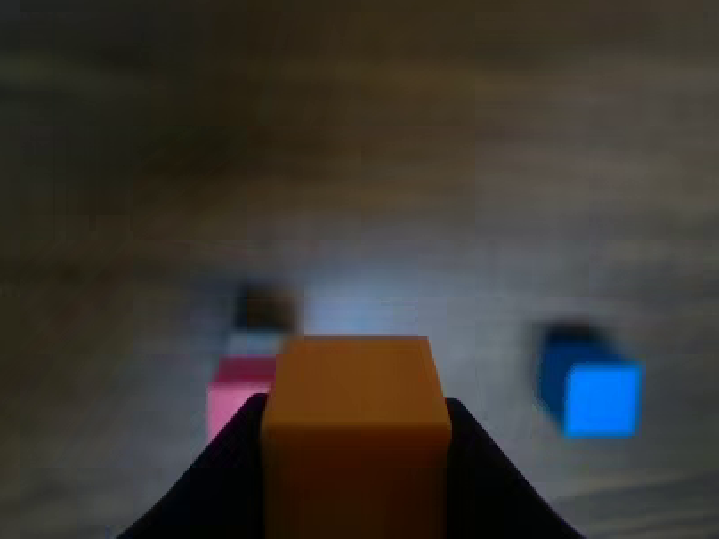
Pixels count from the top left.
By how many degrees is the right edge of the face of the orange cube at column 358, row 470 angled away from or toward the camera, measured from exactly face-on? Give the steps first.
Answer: Normal (right, down, forward): [0.01, 0.20, -0.98]
Result: 0 degrees.
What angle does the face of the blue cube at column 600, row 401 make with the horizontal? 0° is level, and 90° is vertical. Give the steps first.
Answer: Normal (right, down, forward): [0.03, 0.22, -0.98]
Up: [0.07, 0.22, -0.97]
Result: 3 degrees.
